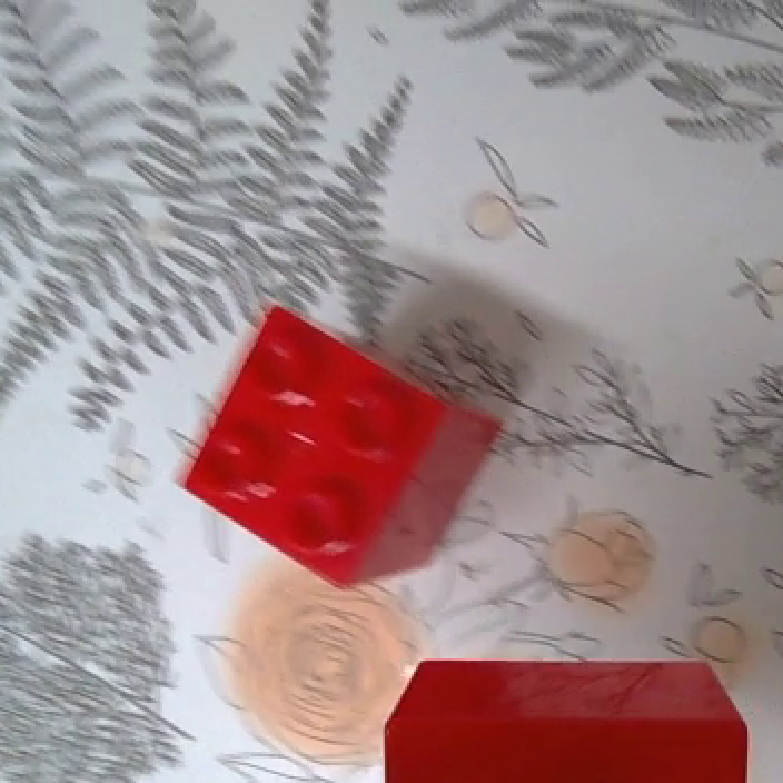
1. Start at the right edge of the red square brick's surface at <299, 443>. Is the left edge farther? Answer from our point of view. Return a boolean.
true
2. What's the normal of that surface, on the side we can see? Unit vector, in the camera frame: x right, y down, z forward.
(-0.37, -0.11, -0.92)
